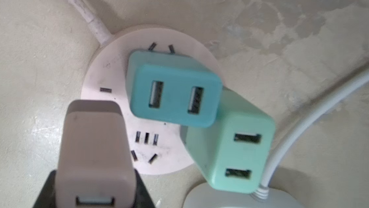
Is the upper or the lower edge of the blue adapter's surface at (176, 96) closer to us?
the upper edge
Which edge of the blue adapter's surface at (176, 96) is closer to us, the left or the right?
the left edge
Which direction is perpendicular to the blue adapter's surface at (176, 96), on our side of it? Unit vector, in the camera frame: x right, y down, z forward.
(0.27, 0.35, -0.90)
